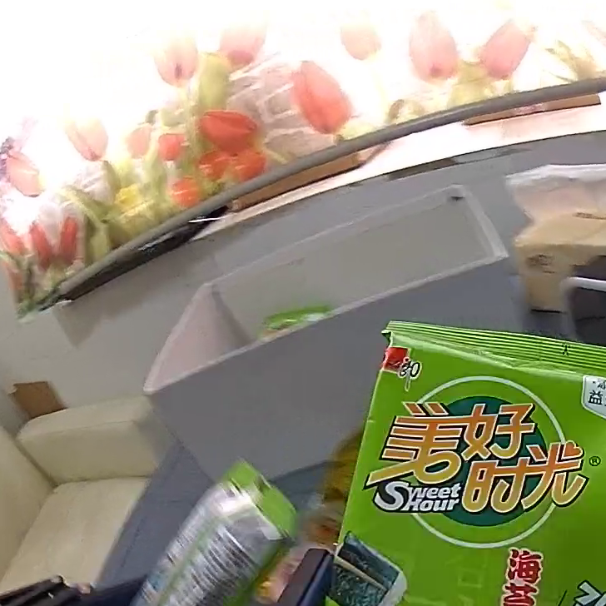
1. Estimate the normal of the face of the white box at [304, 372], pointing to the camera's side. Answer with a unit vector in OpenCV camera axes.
(-0.13, 0.42, -0.90)
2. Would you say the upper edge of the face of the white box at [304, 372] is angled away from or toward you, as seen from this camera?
Toward
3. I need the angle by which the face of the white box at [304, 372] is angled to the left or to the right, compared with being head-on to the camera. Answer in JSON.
{"direction": "left", "degrees": 8}
